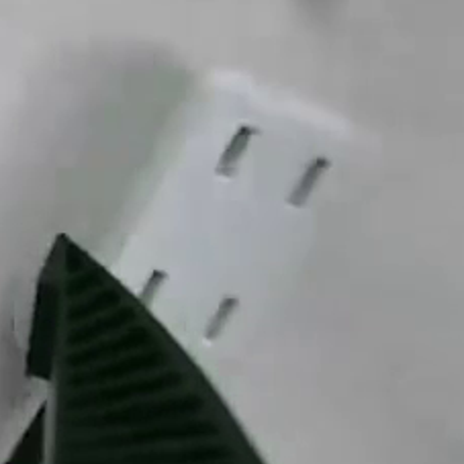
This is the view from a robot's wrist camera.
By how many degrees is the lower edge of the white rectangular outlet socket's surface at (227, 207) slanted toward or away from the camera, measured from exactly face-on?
Away by 25 degrees.
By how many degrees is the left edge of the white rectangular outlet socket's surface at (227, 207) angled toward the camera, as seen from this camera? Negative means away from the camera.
20
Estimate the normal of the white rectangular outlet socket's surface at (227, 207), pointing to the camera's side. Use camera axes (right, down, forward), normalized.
[0.32, 0.42, -0.85]
